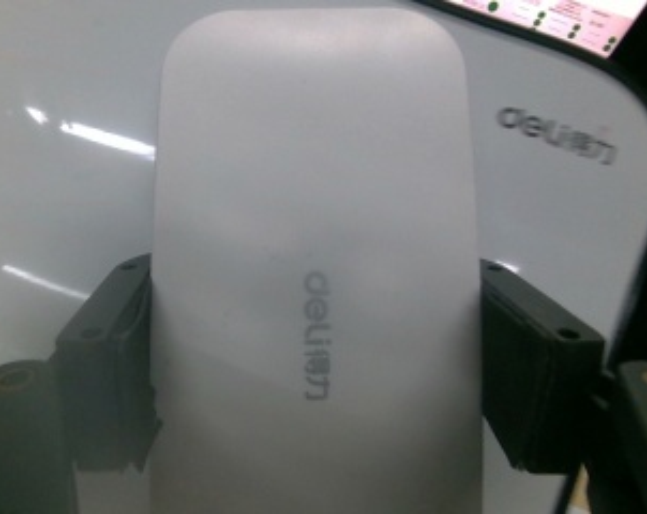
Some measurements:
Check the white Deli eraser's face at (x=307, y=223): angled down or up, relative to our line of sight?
Up.
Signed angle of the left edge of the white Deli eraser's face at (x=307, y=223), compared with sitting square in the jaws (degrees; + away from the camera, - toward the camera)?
2
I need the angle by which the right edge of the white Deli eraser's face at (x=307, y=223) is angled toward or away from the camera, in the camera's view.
Away by 4 degrees.
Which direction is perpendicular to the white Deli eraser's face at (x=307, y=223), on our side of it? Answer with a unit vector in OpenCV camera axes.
x=0.10, y=-0.12, z=-0.99
